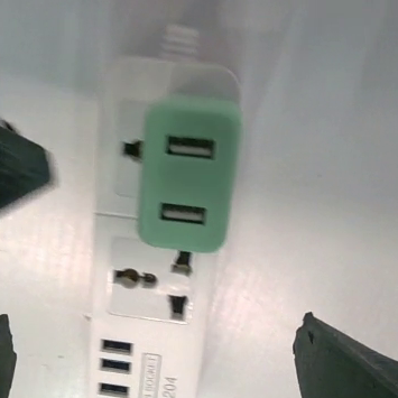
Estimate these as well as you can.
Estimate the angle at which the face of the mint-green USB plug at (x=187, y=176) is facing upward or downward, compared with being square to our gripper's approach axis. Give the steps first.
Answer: Normal (right, down, forward): (-0.02, 0.25, -0.97)
Fingers: (-0.06, -0.68, 0.73)
Result: 28 degrees up
